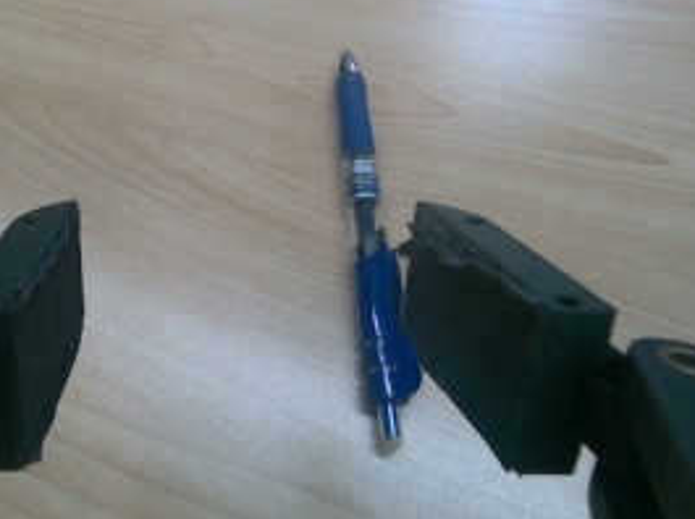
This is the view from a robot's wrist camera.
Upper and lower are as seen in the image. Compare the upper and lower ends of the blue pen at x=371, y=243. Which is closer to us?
the lower end
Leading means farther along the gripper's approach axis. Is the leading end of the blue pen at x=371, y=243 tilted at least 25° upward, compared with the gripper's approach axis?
yes
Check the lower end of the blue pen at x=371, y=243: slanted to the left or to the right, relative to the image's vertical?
to the right
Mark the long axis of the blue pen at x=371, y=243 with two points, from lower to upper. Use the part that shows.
x=400, y=444 and x=344, y=53
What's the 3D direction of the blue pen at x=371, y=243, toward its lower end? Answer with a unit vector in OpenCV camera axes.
(0.09, 0.89, -0.45)
